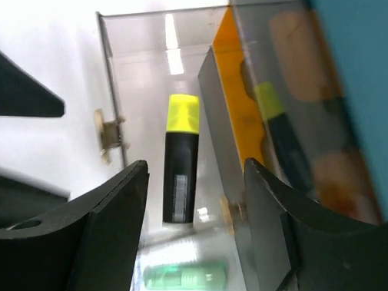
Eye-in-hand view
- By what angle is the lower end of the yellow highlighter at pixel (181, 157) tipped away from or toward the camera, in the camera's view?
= Toward by 6 deg
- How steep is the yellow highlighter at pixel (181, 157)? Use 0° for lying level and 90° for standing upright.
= 3 deg
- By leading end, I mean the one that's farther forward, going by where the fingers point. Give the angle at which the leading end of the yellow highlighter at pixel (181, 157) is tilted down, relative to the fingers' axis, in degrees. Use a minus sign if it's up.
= -28
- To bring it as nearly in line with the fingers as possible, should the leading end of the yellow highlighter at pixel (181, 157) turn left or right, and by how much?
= Turn it left by 3 deg
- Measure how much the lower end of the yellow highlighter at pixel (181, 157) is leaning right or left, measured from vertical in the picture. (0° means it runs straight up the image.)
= Left by 3 deg
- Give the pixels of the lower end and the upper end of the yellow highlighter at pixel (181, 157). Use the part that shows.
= (178, 223) and (184, 95)
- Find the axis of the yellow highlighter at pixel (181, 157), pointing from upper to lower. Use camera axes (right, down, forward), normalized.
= [-0.04, 0.99, -0.14]
